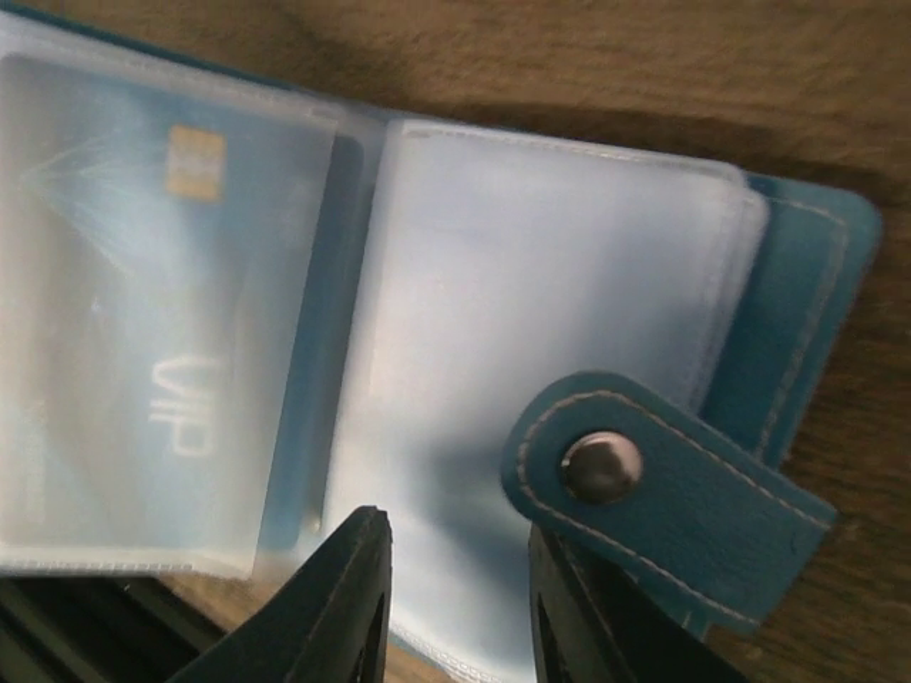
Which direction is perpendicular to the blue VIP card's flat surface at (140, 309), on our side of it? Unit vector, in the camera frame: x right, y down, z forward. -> (0.36, 0.25, -0.90)
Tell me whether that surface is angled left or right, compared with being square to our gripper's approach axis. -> right
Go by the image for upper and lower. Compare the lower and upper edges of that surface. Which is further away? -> the lower edge
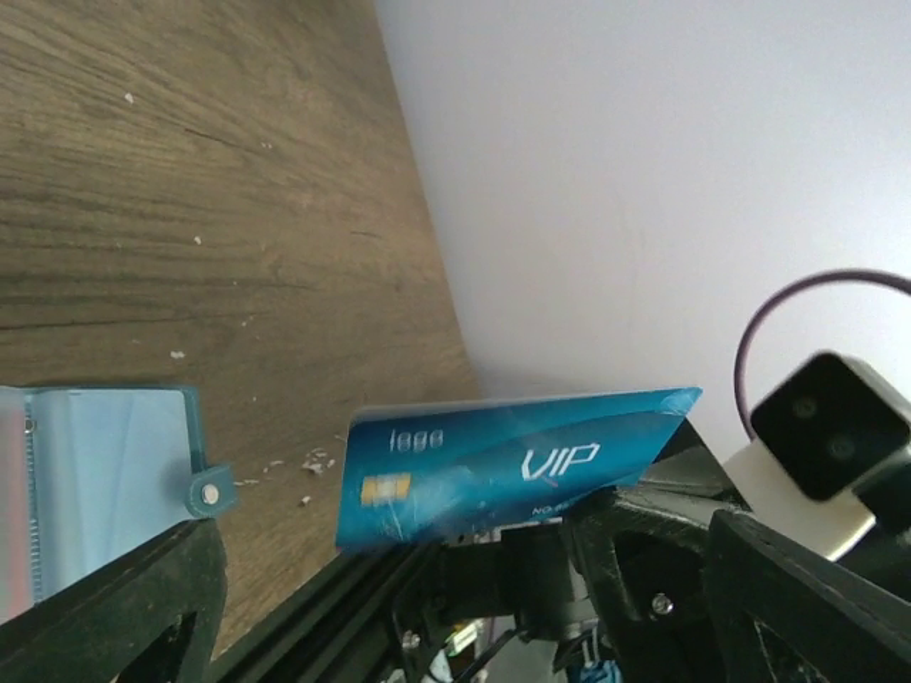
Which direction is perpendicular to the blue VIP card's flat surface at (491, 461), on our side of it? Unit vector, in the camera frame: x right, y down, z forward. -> (0.28, 0.64, -0.72)
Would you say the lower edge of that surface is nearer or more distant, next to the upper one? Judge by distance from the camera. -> more distant
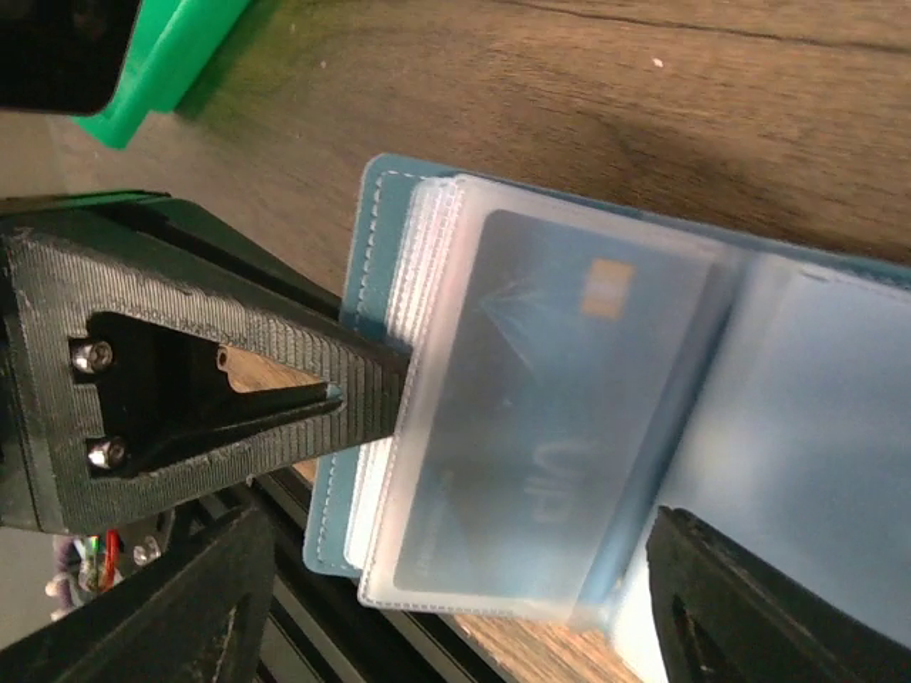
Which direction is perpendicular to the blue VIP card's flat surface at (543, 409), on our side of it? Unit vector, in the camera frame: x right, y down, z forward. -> (0.17, 0.31, -0.94)
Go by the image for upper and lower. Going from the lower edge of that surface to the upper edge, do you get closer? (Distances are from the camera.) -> yes
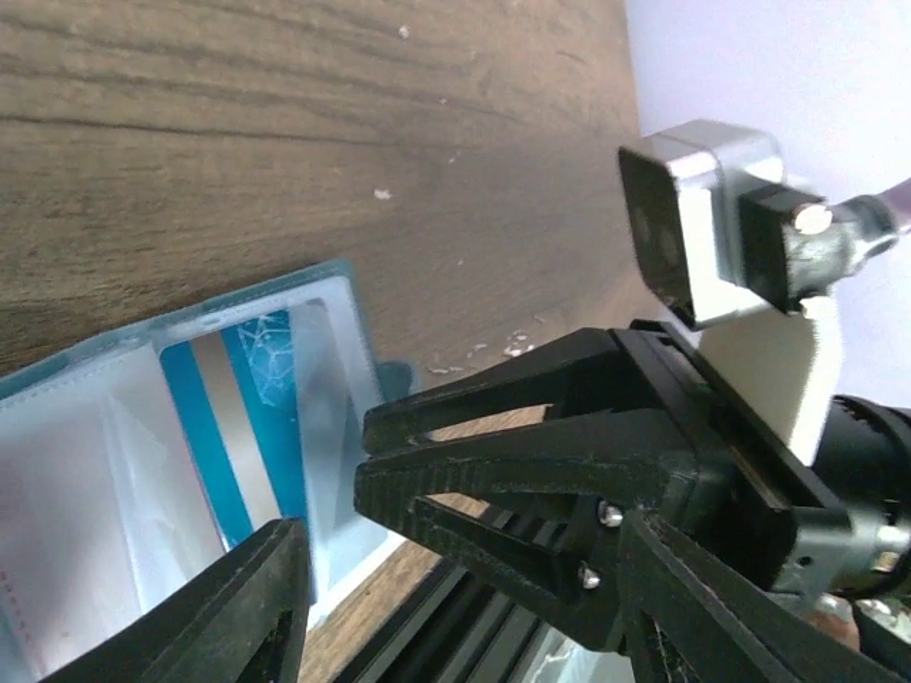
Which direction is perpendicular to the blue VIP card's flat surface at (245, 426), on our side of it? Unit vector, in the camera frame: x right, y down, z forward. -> (0.85, -0.06, -0.52)
